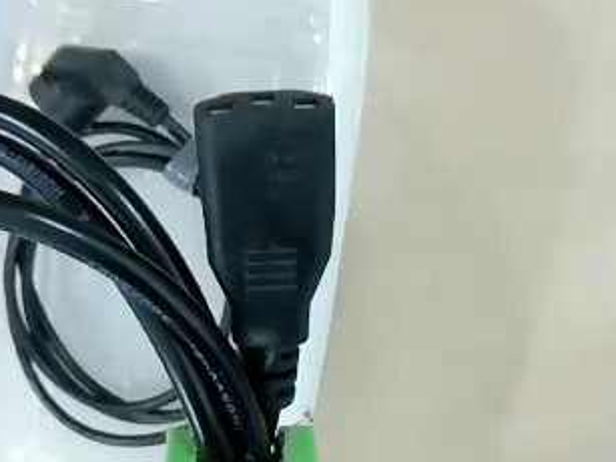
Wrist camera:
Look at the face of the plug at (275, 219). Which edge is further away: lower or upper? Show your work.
Normal (right, down, forward): [0.06, 0.32, -0.95]
Result: the lower edge
